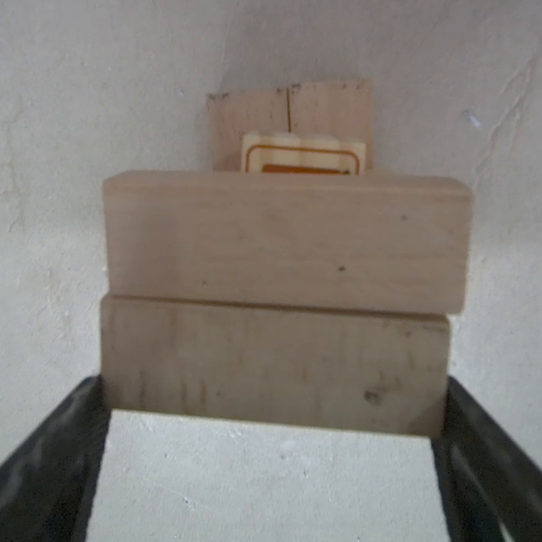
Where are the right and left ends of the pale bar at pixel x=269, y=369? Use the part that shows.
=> x=453, y=385 and x=90, y=352
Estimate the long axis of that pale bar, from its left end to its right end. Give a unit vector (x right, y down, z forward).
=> x=1.00, y=0.06, z=-0.06
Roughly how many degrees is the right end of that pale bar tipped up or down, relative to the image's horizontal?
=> 5 degrees down
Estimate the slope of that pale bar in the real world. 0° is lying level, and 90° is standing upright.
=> 0 degrees
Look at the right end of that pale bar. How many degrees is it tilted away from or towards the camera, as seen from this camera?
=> 3 degrees towards the camera
